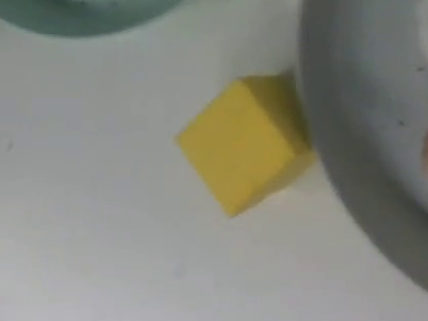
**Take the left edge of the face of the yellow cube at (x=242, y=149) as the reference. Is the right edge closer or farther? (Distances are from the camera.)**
Closer

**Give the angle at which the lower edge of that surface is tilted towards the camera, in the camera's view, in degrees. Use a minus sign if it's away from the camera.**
-5

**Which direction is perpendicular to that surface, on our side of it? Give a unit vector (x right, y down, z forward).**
x=-0.44, y=0.09, z=-0.89

